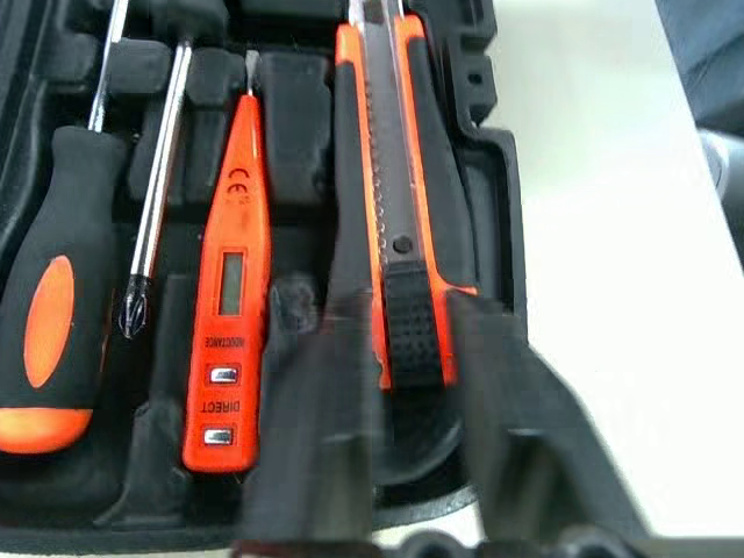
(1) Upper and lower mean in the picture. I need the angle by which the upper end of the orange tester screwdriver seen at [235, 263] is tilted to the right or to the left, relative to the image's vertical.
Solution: 5 degrees right.
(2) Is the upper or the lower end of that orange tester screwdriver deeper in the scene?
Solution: Upper.
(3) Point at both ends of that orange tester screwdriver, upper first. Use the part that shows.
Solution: [254, 51] and [218, 472]
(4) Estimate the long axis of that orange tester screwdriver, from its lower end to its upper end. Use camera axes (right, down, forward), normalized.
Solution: x=-0.03, y=-0.93, z=0.36
